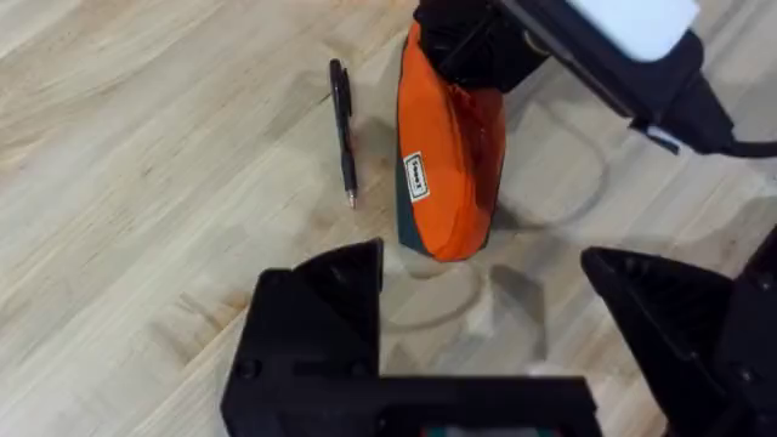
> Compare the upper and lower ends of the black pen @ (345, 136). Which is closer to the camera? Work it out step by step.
Ends: upper (337, 59); lower (352, 208)
Axis, lower to upper (right, down, forward): x=-0.11, y=-0.96, z=0.24
Result: Lower.
